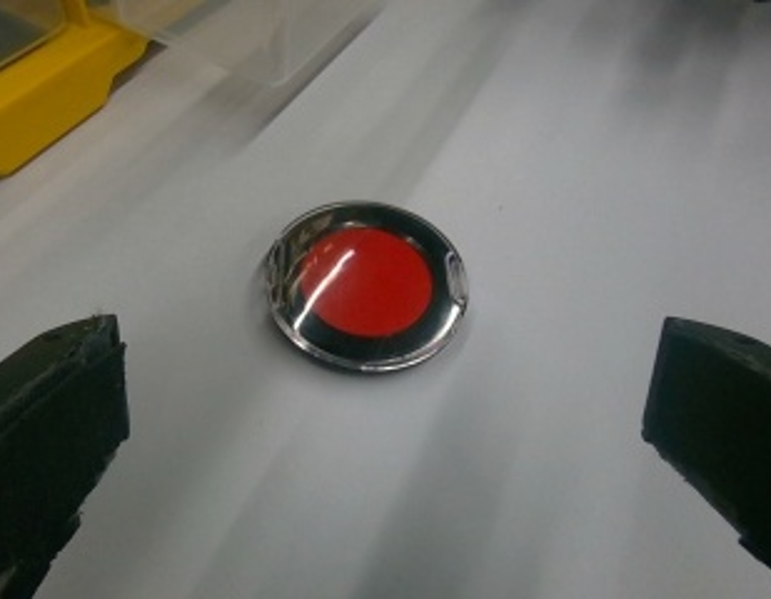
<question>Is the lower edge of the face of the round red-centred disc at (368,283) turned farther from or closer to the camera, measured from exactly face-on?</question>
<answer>closer to the camera</answer>
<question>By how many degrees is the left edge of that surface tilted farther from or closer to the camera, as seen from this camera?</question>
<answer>closer to the camera by 8 degrees</answer>
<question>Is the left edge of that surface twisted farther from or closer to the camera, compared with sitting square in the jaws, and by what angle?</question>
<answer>closer to the camera by 4 degrees</answer>
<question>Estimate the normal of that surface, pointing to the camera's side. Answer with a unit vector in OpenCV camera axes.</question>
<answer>[0.15, -0.54, -0.83]</answer>
